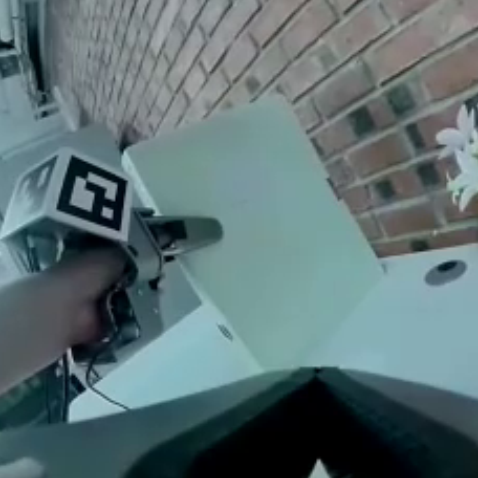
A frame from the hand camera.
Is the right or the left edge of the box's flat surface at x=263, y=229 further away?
right
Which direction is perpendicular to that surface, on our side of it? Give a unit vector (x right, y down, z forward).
(0.37, -0.09, -0.93)
